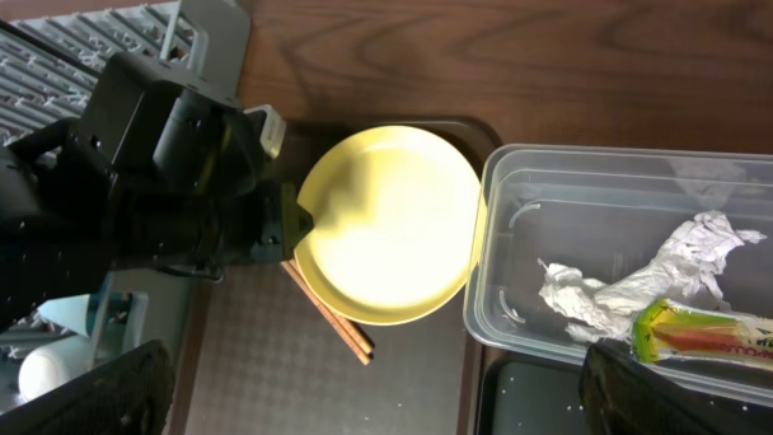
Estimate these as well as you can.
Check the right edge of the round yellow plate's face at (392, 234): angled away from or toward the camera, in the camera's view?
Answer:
Toward the camera
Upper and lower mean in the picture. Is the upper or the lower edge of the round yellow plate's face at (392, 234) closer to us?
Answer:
The lower edge
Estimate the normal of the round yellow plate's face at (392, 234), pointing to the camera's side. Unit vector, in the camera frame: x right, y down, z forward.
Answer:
[-0.28, -0.21, -0.94]
